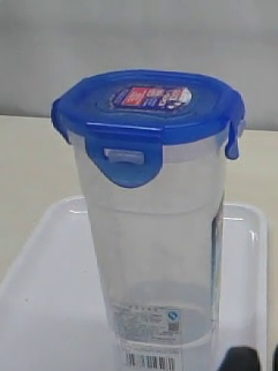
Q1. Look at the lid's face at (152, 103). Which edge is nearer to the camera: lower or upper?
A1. Lower

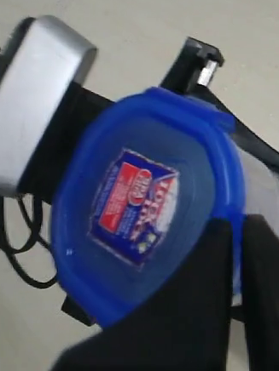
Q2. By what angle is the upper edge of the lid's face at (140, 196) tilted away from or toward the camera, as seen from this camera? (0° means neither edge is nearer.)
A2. 5 deg away

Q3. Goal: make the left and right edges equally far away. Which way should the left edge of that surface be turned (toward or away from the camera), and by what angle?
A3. Turn it 41 deg toward the camera

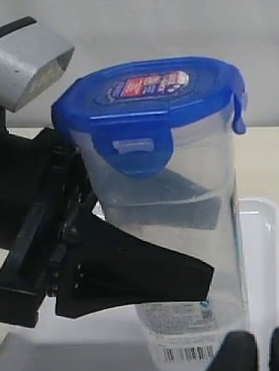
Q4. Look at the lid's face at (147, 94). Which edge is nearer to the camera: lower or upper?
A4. Lower

